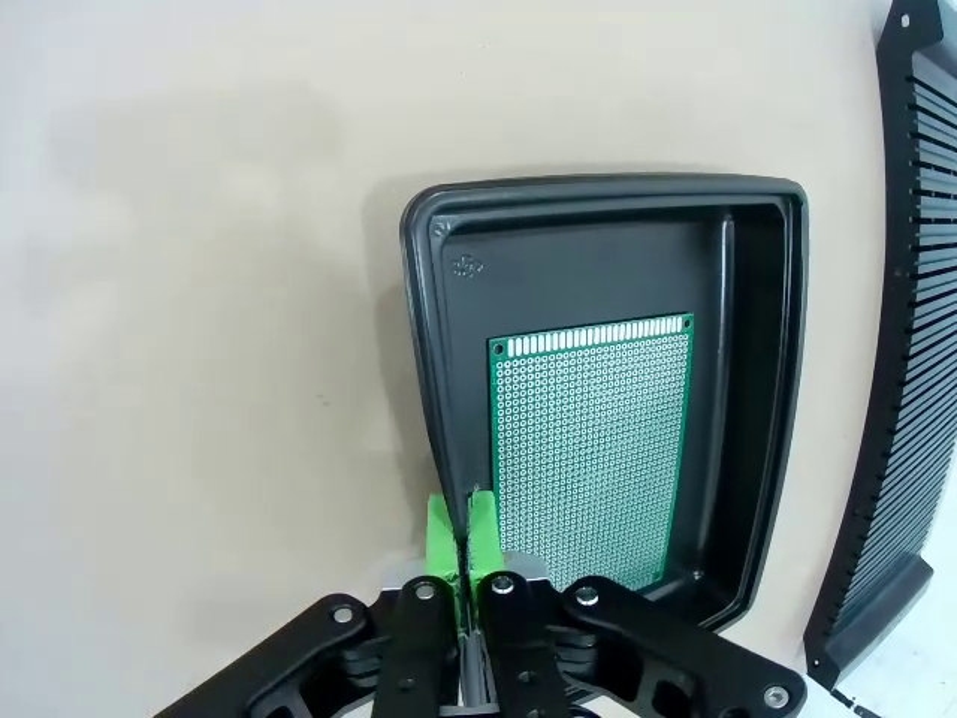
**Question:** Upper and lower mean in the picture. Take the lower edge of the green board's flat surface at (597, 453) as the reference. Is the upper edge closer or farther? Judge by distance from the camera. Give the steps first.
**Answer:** Normal (right, down, forward): [0.35, 0.26, -0.90]
Result: Closer

